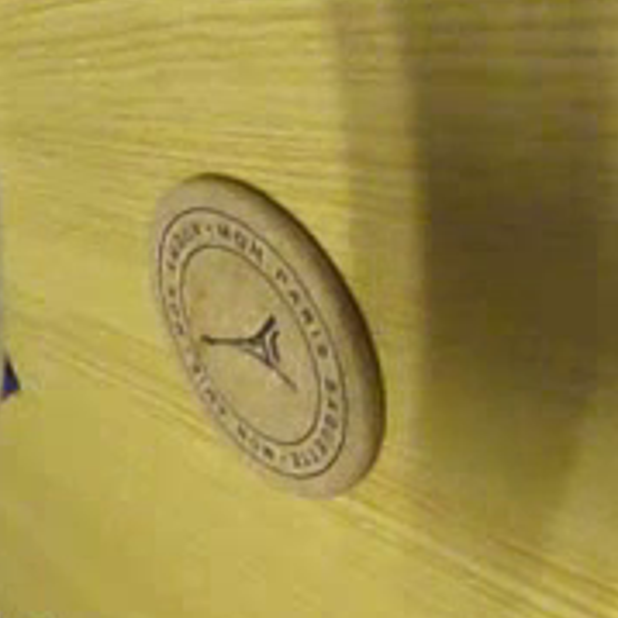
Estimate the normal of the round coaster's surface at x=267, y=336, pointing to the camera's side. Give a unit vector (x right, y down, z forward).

[-0.76, 0.39, -0.52]

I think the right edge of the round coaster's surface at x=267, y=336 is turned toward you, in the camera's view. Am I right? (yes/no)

Yes

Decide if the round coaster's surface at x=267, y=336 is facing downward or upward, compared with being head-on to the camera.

Downward

